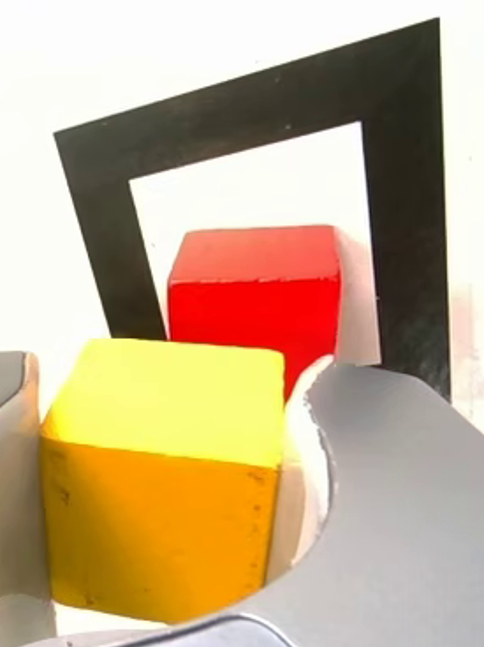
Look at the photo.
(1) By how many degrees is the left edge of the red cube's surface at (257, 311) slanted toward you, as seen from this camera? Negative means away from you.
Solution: -2
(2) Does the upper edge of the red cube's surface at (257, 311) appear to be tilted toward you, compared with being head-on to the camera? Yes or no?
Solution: yes
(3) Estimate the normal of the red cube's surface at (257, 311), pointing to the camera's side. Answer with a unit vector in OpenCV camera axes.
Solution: (-0.04, 0.45, -0.89)
